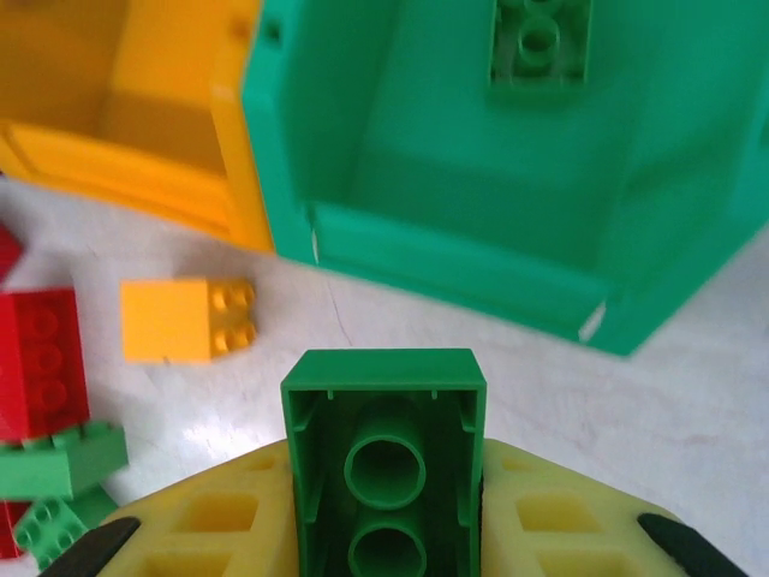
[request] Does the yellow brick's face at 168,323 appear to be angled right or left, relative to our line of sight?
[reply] left
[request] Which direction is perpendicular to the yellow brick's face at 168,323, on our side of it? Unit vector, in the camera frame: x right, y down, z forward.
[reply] (-0.19, 0.03, -0.98)
